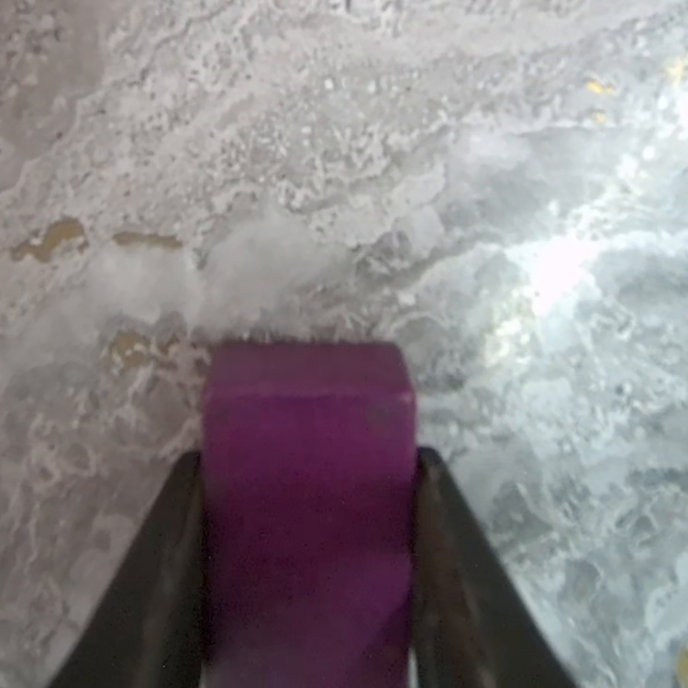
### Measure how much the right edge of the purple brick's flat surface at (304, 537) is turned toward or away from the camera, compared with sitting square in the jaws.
away from the camera by 2 degrees

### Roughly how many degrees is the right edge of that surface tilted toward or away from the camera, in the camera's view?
away from the camera by 1 degree

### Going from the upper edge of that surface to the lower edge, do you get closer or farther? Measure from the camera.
farther

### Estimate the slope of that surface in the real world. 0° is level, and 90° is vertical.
2 degrees

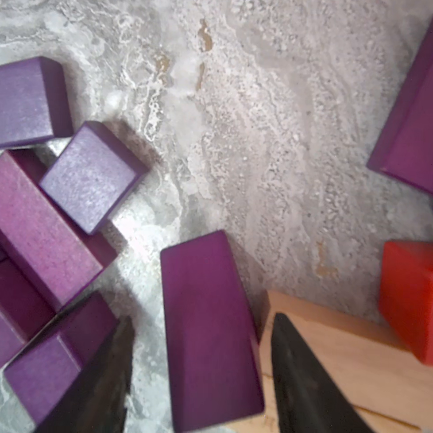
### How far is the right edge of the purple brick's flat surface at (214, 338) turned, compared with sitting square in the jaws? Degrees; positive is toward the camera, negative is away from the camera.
16

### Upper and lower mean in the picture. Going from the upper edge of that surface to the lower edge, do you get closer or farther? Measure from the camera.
closer

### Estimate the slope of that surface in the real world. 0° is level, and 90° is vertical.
42 degrees

